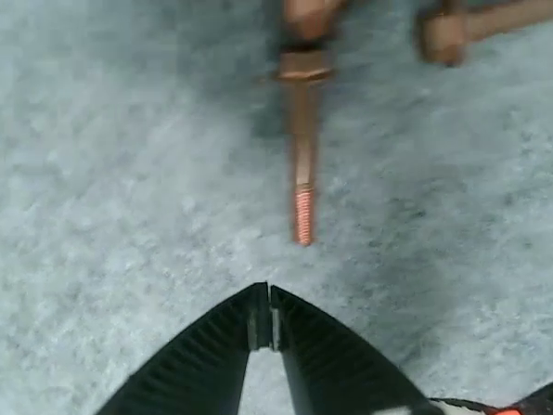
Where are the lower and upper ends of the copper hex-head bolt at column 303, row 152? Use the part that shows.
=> column 304, row 245 and column 302, row 51
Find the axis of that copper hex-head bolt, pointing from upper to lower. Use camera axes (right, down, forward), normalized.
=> (0.05, 0.83, 0.55)
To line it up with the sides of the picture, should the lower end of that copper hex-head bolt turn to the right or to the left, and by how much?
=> turn it to the left by 1°
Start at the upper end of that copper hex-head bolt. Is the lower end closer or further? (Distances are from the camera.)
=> further
